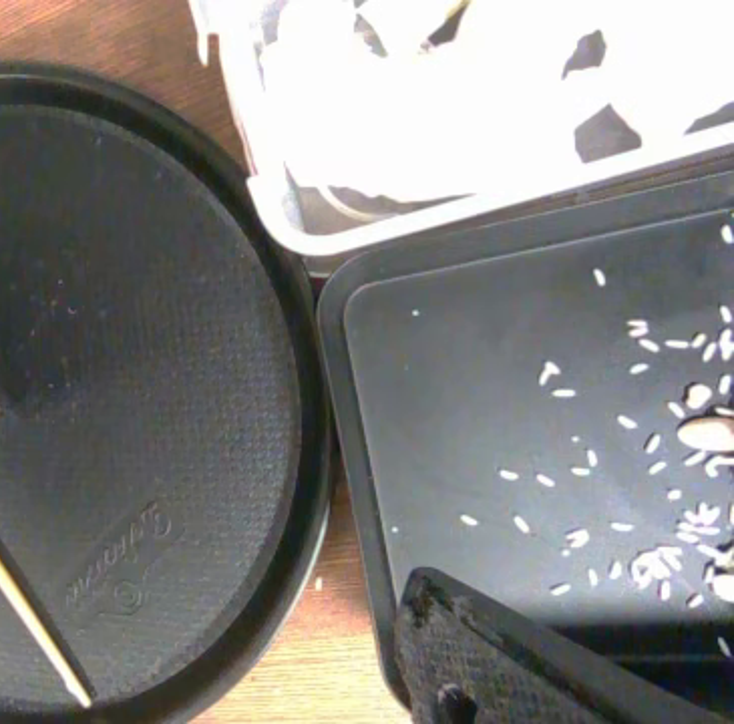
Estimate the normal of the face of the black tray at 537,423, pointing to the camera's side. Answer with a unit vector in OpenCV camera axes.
[0.02, 0.03, -1.00]
